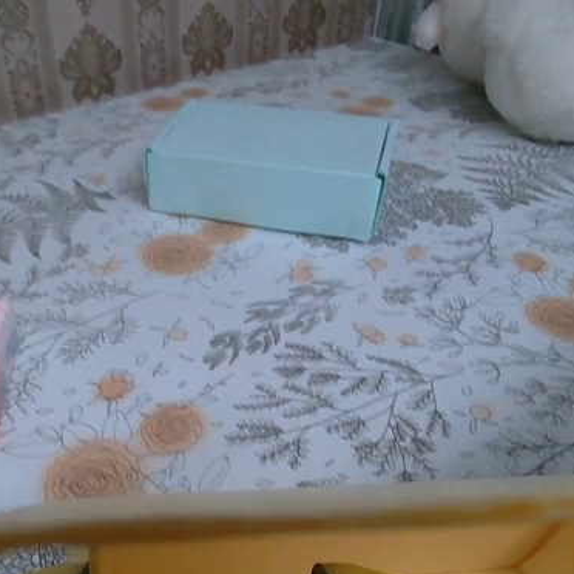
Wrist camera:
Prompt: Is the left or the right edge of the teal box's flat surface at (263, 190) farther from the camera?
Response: left

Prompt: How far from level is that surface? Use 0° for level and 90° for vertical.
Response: 86 degrees

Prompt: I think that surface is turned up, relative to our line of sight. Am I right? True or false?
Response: false

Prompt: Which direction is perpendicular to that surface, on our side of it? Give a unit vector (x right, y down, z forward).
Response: (-0.19, 0.48, -0.86)

